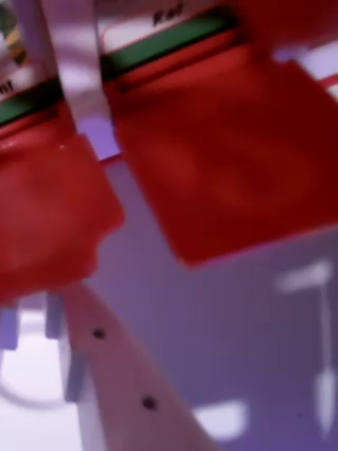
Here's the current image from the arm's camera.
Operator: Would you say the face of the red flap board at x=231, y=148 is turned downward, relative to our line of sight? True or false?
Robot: False
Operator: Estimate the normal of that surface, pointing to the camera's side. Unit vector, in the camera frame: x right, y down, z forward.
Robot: (0.04, -0.49, -0.87)
